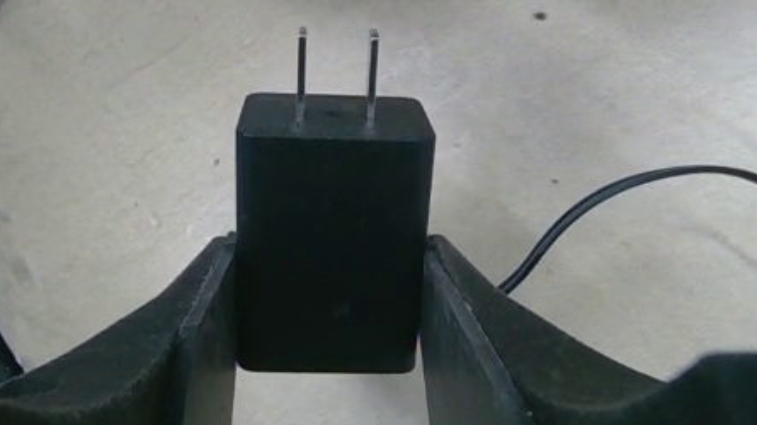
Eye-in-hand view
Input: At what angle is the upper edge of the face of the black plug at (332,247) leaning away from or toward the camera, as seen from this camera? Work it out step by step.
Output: Normal (right, down, forward): x=0.08, y=0.36, z=-0.93
Result: toward the camera by 24°
